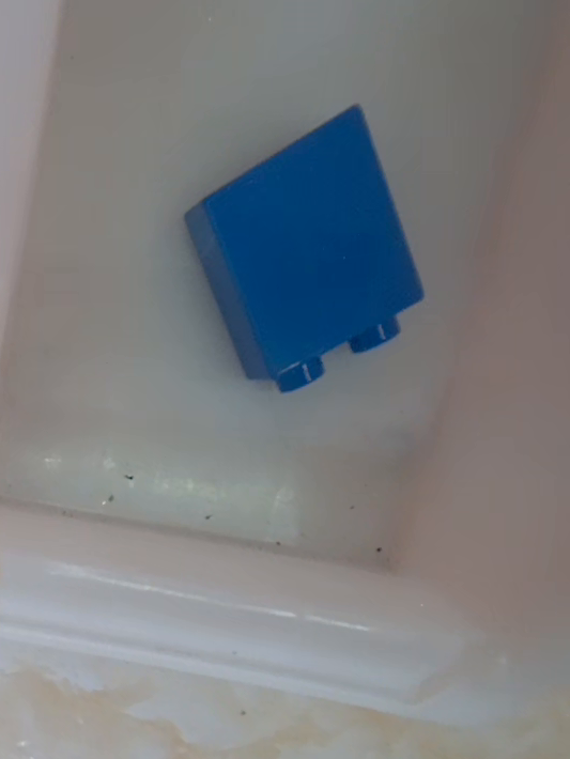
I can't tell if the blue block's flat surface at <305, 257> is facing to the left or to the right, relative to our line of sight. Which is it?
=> Right.
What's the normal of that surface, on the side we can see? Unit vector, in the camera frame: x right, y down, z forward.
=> x=0.35, y=-0.01, z=-0.94
